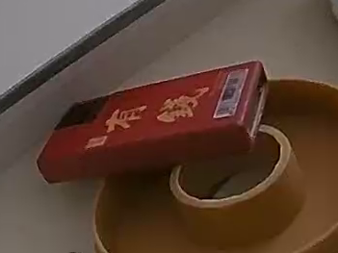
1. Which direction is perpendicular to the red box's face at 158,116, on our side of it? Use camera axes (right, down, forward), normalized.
(-0.39, -0.73, -0.57)
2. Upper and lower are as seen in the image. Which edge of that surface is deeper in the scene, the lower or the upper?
upper
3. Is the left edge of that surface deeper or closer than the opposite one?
deeper
